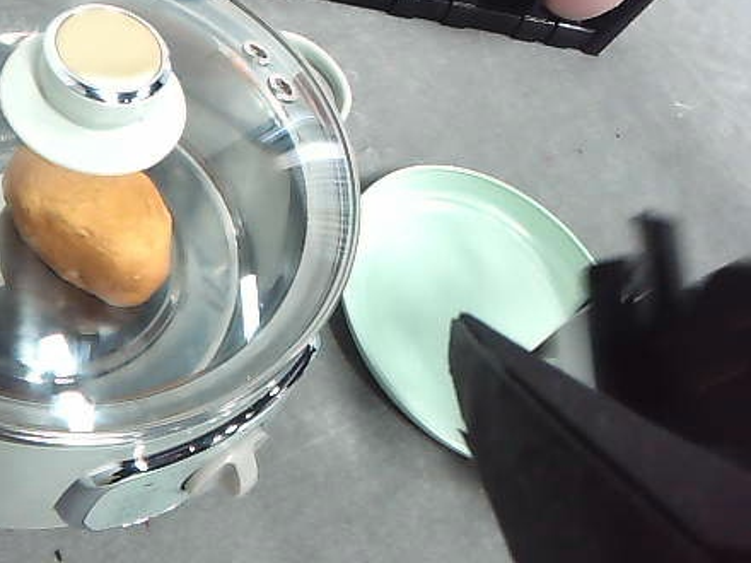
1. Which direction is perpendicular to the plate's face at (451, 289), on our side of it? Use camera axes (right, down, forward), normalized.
x=0.44, y=-0.45, z=-0.77
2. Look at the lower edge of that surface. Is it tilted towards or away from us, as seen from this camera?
Towards
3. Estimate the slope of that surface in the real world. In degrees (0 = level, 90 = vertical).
0 degrees
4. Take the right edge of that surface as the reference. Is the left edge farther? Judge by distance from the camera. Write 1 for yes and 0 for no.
0
